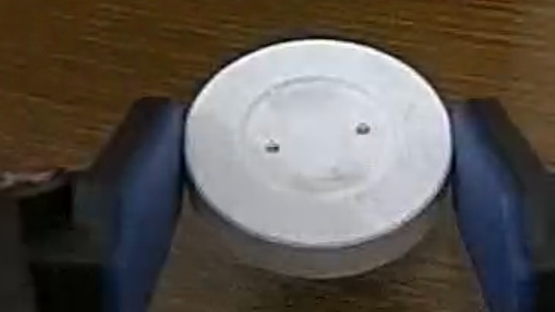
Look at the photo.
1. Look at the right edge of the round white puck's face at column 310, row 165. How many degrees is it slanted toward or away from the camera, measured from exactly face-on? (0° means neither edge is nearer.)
toward the camera by 4 degrees
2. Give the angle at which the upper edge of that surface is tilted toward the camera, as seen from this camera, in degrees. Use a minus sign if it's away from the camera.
-38
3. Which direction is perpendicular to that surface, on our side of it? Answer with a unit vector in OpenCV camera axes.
x=-0.07, y=-0.62, z=-0.78
